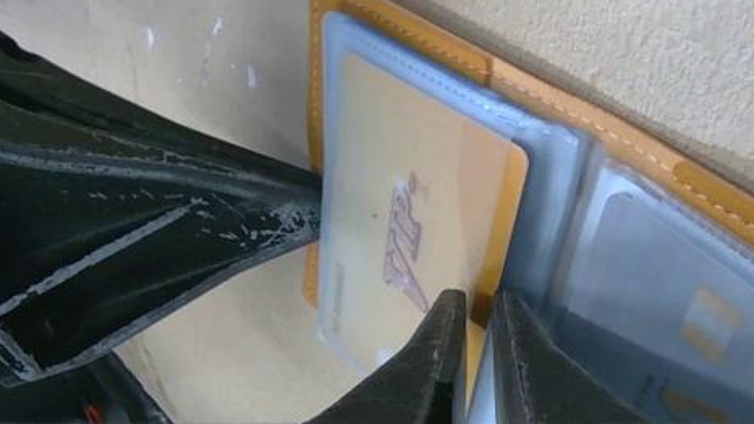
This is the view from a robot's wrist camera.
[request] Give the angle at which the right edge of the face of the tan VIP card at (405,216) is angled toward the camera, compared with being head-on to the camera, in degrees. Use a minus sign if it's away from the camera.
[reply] 49
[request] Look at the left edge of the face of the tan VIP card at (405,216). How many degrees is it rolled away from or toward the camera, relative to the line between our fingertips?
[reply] 40 deg away
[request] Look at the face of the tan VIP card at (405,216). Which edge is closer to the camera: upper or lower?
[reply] Upper
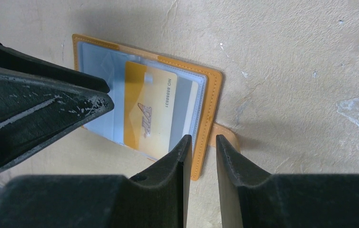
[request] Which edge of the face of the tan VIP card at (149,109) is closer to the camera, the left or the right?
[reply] Right
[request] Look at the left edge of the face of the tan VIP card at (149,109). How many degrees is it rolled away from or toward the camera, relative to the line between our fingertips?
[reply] 18 deg away
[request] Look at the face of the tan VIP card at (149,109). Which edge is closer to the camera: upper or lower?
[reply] Upper
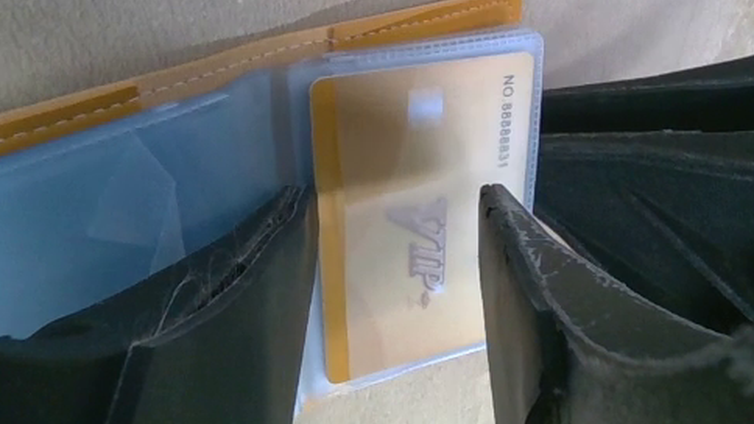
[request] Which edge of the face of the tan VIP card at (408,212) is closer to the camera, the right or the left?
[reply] Left
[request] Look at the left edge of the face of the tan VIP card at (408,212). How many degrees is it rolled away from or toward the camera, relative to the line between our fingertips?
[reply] 23 deg toward
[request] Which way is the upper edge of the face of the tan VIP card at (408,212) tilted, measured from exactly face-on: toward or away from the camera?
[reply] Toward
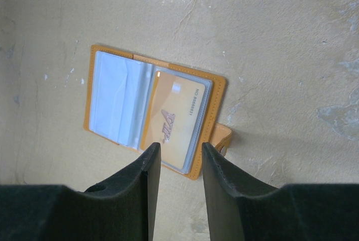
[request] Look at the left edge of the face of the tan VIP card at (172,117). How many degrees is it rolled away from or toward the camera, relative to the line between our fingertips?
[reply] 26 deg away
